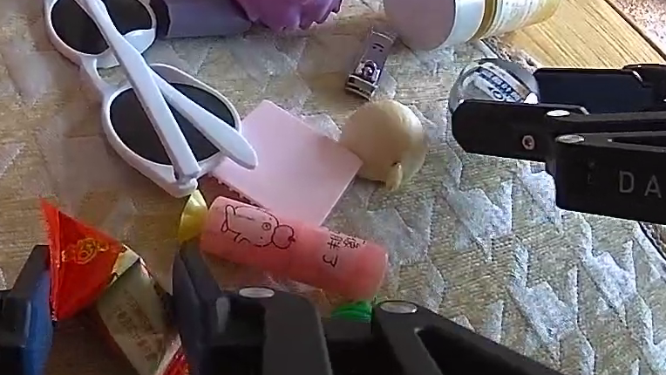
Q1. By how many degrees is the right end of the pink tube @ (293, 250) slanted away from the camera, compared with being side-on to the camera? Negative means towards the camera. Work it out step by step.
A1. Ends: right (383, 280); left (204, 218)
Axis, left to right (right, down, forward): (0.95, 0.32, 0.03)
Result: 0

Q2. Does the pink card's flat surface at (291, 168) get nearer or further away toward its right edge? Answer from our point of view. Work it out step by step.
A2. Normal (right, down, forward): (0.38, -0.63, -0.68)
Result: further away

